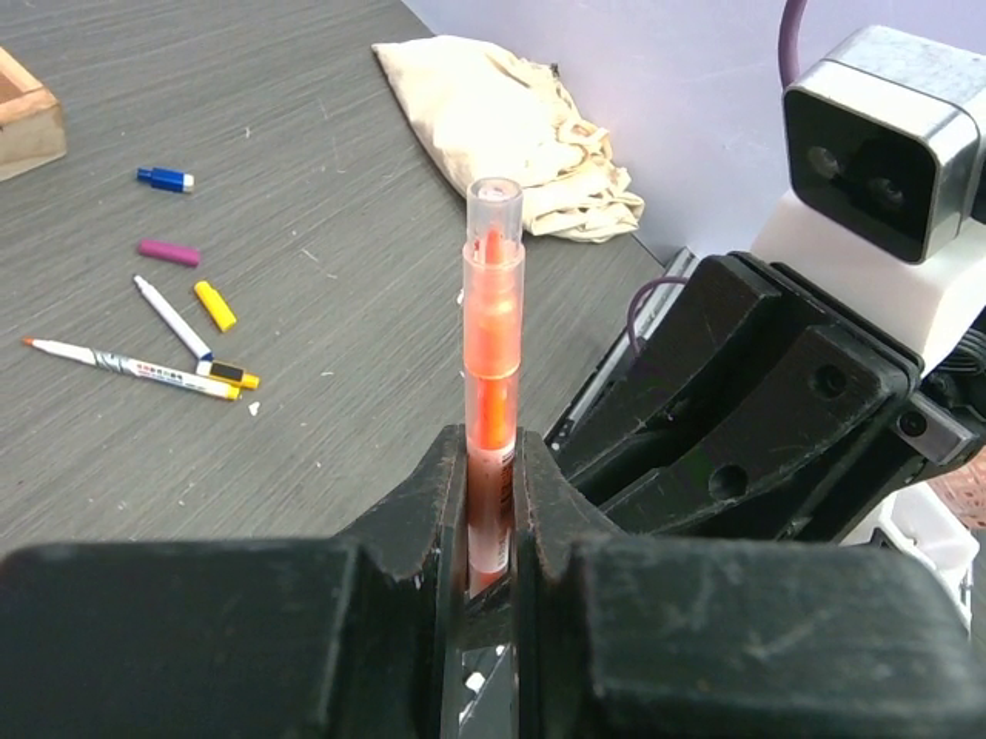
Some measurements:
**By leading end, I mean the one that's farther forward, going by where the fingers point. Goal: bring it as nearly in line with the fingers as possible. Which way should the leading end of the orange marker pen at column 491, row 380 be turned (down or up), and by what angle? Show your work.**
Ends: upper column 497, row 179; lower column 485, row 582
Axis, lower to upper (right, down, forward): x=0.03, y=-0.82, z=-0.57
Fingers: x=0.00, y=-0.77, z=0.64
Result: turn it 75° down

